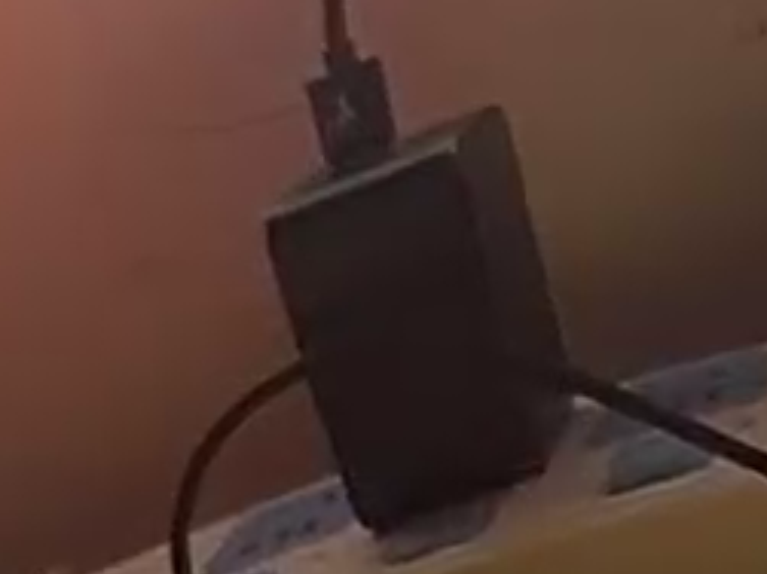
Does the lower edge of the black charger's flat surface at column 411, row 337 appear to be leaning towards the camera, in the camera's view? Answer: No.
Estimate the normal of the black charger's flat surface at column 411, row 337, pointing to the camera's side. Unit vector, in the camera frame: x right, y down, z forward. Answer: (-0.10, 0.24, -0.96)
